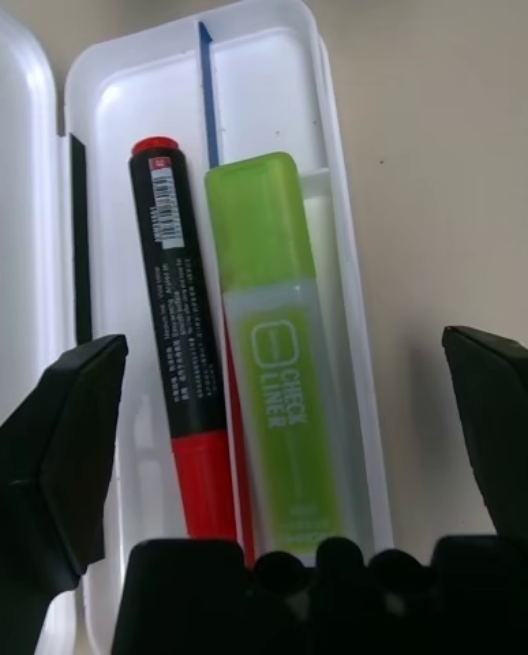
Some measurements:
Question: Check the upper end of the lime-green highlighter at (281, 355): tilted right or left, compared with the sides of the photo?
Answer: Left

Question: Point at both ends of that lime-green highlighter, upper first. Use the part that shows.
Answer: (251, 157) and (312, 561)

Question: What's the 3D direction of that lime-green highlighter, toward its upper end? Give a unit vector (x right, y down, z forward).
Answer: x=-0.15, y=-0.99, z=0.03

